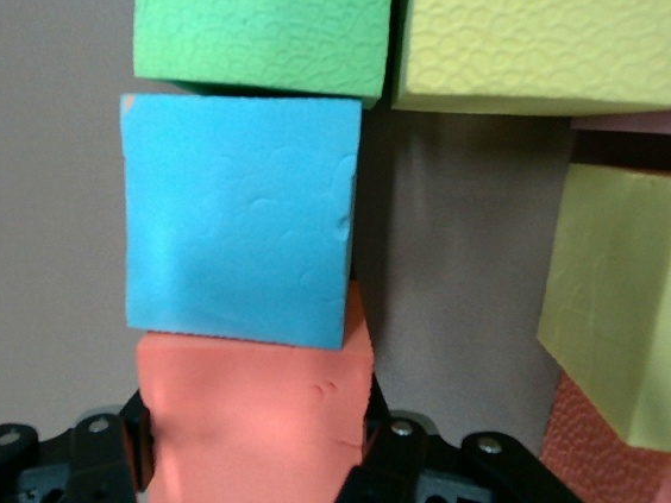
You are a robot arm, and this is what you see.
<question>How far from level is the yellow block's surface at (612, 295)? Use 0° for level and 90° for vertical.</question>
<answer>90°</answer>
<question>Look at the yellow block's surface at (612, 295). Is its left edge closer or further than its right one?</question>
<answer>further</answer>
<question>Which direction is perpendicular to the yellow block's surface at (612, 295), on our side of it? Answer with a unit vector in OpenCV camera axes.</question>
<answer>x=-0.99, y=-0.10, z=0.03</answer>
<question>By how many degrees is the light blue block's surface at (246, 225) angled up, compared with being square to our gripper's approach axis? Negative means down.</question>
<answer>-2</answer>
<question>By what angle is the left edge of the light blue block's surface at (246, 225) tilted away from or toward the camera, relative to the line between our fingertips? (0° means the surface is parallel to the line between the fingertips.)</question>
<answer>away from the camera by 5°</answer>
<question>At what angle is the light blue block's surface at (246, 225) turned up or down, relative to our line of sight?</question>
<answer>down by 8°</answer>
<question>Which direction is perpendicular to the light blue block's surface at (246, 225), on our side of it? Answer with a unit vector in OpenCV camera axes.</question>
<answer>x=0.00, y=0.19, z=-0.98</answer>
